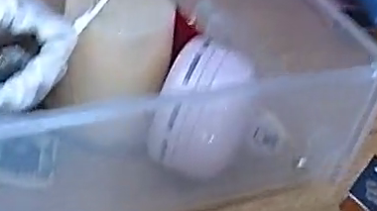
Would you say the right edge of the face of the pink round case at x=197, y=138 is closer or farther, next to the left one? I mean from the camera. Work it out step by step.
Normal (right, down, forward): [0.43, 0.68, -0.59]
Result: farther
